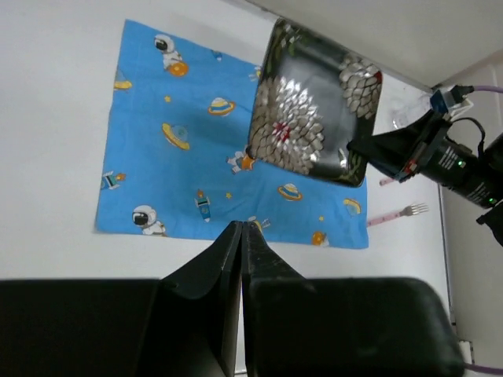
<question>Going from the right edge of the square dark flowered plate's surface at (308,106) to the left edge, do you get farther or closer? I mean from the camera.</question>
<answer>Closer</answer>
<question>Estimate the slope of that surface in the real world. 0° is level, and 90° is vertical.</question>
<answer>17°</answer>
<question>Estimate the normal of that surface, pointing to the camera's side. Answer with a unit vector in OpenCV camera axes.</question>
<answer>(0.41, 0.10, -0.91)</answer>
